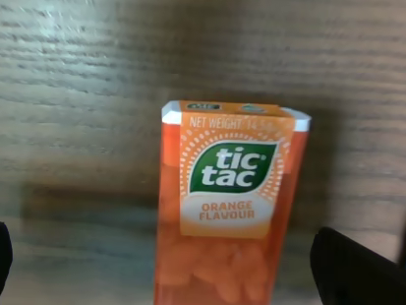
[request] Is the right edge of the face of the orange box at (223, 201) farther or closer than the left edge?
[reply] farther
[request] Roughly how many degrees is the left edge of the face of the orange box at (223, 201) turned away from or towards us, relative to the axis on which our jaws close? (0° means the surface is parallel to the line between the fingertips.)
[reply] 3 degrees towards
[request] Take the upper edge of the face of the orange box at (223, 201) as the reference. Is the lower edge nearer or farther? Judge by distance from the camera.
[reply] farther
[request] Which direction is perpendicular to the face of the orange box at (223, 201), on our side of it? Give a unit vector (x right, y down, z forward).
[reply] (0.14, 0.35, -0.93)
